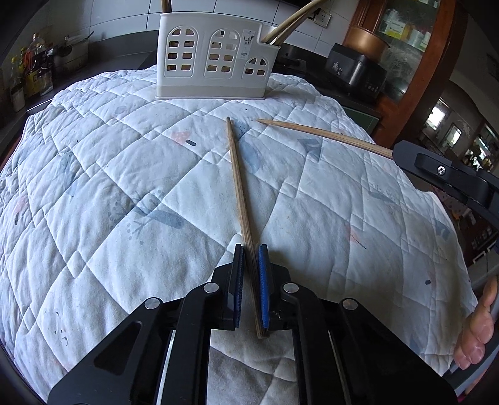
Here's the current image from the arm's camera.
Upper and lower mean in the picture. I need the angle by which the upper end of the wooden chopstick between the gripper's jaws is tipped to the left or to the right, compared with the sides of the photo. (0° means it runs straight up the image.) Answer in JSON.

{"direction": "left", "degrees": 9}

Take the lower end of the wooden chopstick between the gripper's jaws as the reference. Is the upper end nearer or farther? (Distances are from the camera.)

Farther

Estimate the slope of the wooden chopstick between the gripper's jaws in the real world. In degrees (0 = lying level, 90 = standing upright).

0 deg

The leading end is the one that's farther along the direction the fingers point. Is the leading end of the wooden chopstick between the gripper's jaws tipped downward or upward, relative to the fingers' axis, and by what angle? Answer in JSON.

{"direction": "up", "degrees": 38}

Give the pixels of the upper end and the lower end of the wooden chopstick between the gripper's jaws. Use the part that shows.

228,116 and 264,338

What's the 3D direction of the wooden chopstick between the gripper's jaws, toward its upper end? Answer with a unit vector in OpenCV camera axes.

(-0.15, -0.80, 0.59)

